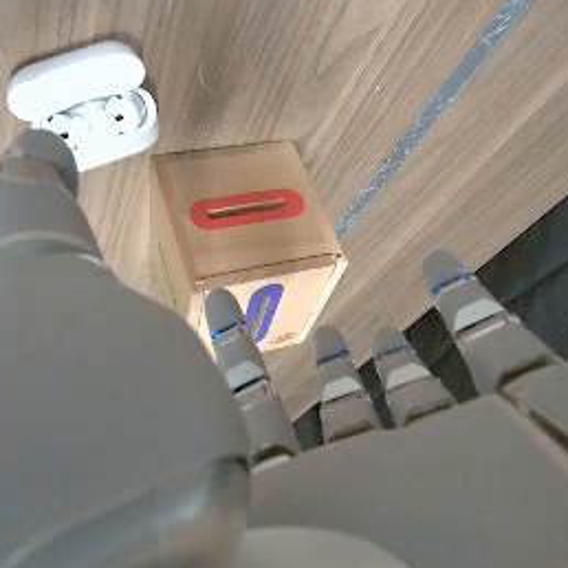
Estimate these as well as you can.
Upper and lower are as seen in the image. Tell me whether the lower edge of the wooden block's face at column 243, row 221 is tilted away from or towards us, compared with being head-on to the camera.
Towards us
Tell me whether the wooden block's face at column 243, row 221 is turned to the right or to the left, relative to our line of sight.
To the right
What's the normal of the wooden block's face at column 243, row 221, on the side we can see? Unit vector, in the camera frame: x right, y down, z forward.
[0.23, -0.55, -0.81]
